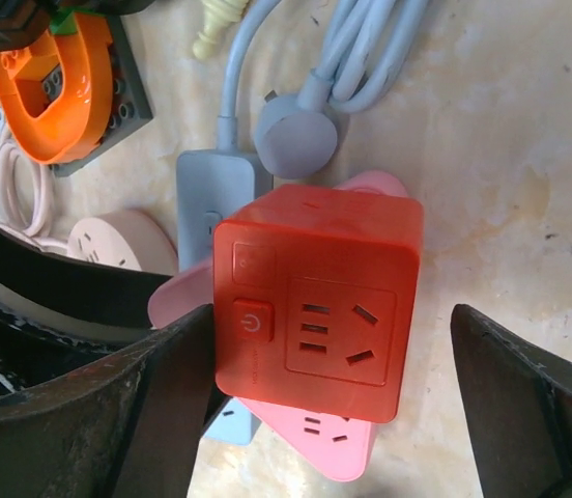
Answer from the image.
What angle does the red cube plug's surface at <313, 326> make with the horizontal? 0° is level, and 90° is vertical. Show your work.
Normal (right, down, forward): (-0.33, 0.27, -0.90)
Up: (-0.64, 0.23, -0.73)
Result: 20 degrees
